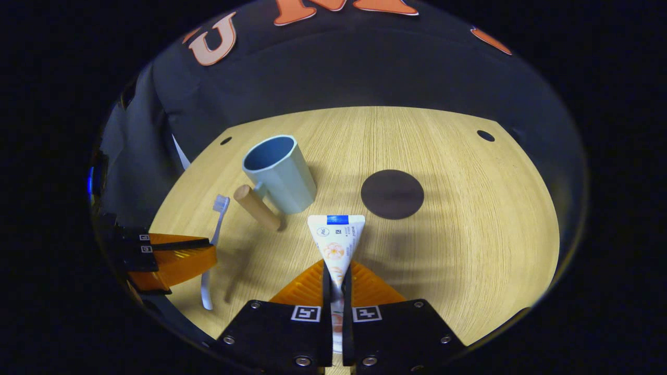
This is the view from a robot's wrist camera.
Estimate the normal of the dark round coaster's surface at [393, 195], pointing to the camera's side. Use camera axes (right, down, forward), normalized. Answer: x=-0.21, y=-0.60, z=-0.77
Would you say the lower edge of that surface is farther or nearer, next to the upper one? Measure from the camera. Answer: nearer
